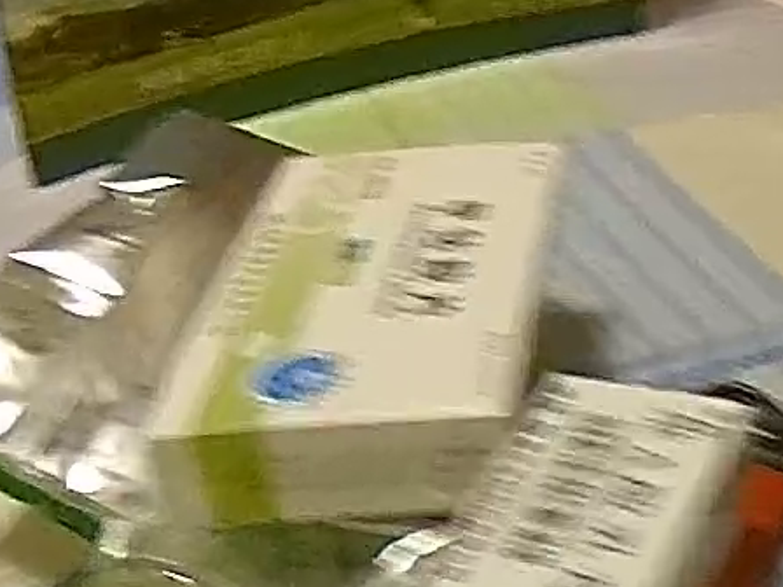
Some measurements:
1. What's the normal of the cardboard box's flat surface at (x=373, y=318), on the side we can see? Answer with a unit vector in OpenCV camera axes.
(-0.12, -0.85, -0.51)
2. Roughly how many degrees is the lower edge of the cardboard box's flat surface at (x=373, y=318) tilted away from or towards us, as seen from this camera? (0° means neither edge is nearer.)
58 degrees towards
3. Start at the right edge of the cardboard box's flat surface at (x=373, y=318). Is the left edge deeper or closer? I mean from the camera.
Deeper
